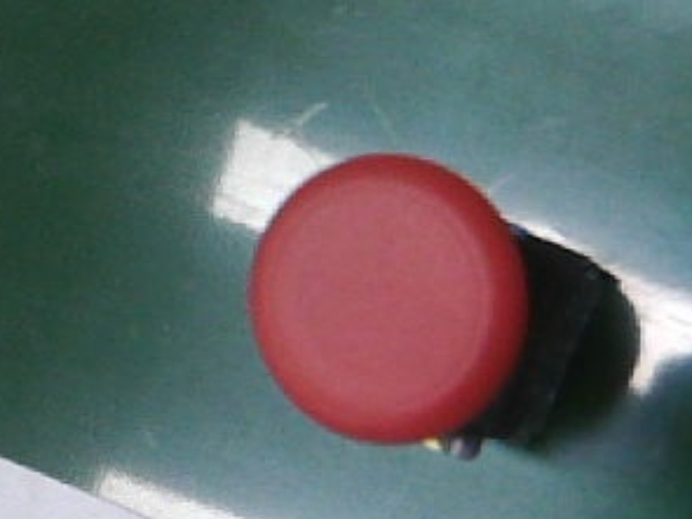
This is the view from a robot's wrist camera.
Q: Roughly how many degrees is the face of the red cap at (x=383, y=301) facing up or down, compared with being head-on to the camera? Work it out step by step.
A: Normal (right, down, forward): (-0.34, -0.09, -0.94)
Result: 3 deg up
